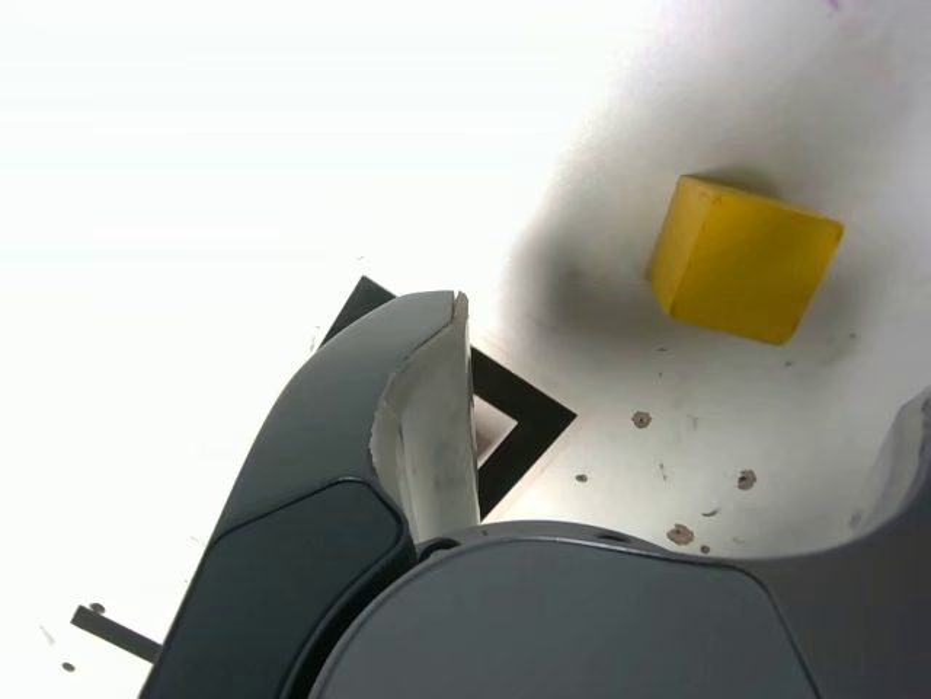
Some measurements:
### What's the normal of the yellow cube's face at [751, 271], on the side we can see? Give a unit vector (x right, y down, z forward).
x=-0.12, y=0.44, z=-0.89

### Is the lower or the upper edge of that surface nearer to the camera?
upper

